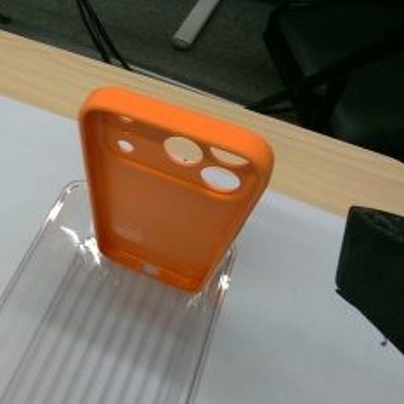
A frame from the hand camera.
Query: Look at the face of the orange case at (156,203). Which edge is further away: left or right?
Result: The left edge.
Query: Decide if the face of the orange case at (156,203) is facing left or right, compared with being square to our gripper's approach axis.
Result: Left.
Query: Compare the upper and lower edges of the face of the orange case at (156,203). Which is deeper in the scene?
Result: The lower edge.
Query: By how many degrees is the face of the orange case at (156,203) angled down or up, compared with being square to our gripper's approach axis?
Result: Down by 39 degrees.
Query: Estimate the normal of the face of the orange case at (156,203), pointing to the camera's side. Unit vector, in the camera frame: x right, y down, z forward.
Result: [-0.29, 0.78, -0.56]
